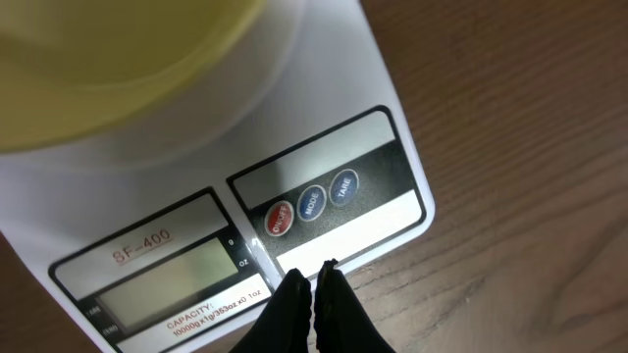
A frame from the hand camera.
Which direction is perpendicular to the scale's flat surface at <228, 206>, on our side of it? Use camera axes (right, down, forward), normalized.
(0.17, 0.24, -0.96)
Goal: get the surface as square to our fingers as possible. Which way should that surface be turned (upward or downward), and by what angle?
Turn it down by 12 deg.
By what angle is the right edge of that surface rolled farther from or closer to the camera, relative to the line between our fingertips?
Farther by 10 deg.
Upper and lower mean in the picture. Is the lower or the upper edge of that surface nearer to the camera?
Upper.
